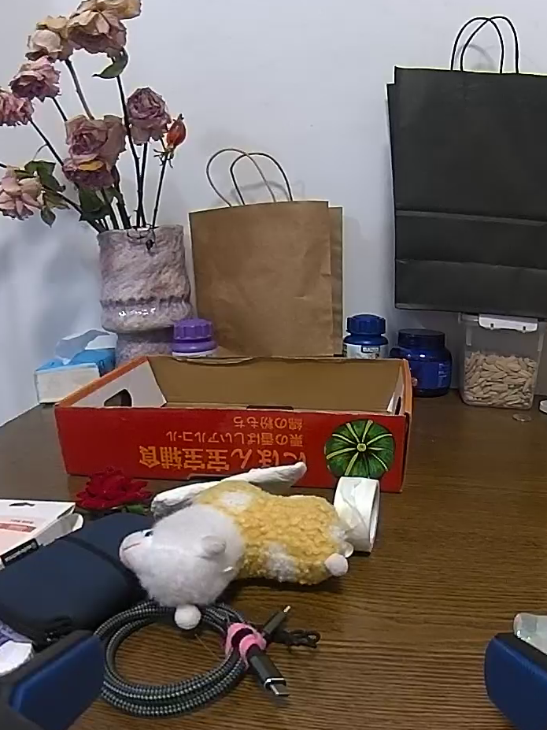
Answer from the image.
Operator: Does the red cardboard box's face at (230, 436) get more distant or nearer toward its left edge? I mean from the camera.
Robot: more distant
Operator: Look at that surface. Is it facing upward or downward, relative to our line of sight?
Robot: down
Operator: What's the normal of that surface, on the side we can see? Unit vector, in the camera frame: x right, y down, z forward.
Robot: x=-0.20, y=0.25, z=-0.95
